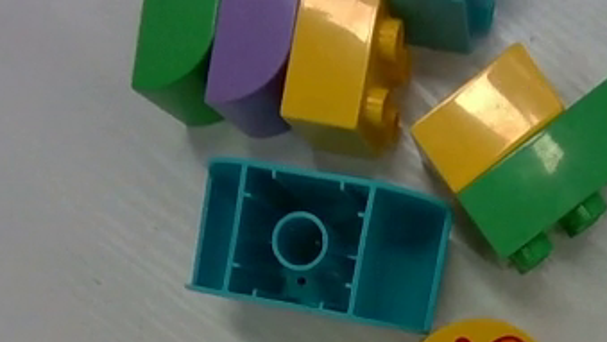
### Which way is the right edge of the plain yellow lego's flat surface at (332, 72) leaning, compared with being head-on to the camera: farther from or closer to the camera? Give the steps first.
Normal (right, down, forward): (-0.24, -0.21, -0.95)
Result: closer

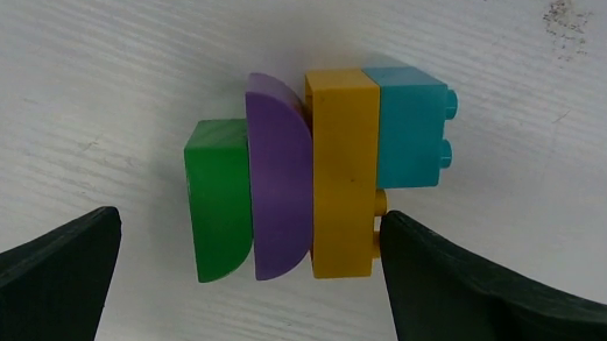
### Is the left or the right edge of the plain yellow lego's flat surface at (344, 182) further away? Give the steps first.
Normal (right, down, forward): (0.07, 0.37, -0.93)
Result: right

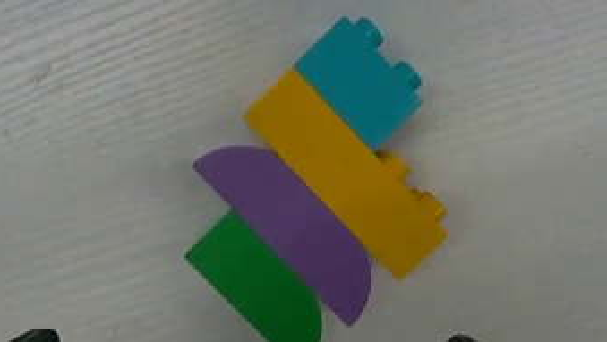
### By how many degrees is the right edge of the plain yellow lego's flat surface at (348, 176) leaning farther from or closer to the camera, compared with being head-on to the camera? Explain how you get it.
Normal (right, down, forward): (0.07, 0.04, -1.00)
Result: farther by 8°

